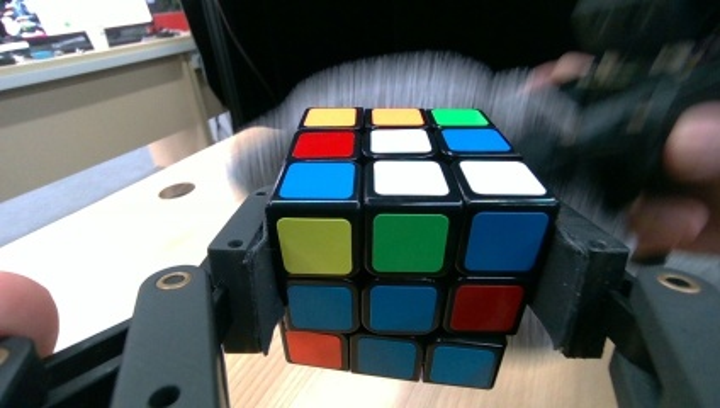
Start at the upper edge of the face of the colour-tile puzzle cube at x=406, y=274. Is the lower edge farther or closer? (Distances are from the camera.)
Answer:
farther
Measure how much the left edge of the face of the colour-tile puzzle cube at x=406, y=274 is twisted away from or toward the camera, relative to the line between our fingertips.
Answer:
away from the camera by 2 deg
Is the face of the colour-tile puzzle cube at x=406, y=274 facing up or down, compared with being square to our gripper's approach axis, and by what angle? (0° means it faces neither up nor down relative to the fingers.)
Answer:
down by 10 deg
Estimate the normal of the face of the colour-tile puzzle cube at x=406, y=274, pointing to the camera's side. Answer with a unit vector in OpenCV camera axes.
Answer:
(-0.04, 0.46, -0.89)
